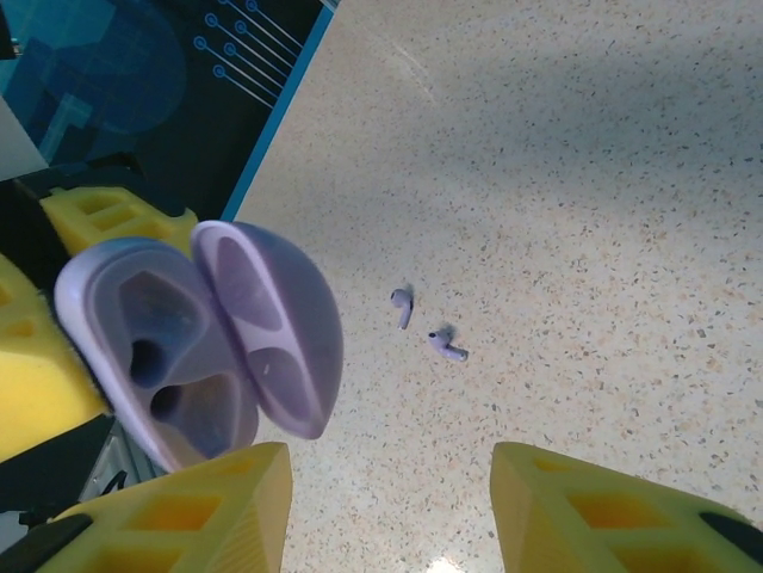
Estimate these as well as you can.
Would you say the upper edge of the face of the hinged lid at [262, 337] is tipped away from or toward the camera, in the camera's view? toward
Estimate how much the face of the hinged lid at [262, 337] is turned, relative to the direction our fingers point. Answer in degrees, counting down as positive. 2
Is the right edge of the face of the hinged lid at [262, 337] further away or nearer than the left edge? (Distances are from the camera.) nearer
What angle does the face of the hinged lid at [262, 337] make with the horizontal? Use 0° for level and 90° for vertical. 45°
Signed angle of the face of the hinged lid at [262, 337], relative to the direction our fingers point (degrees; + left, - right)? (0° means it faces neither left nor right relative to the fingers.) 32
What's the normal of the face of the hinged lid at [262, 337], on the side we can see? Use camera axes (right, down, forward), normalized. [-0.53, 0.41, -0.74]
